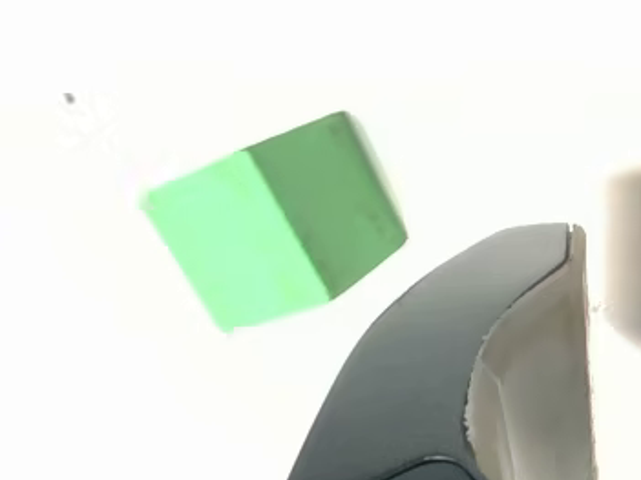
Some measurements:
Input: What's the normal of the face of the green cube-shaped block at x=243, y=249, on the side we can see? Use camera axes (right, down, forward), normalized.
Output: [-0.53, 0.37, -0.76]
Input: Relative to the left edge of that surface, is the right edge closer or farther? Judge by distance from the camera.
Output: Closer.
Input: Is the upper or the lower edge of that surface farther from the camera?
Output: Lower.
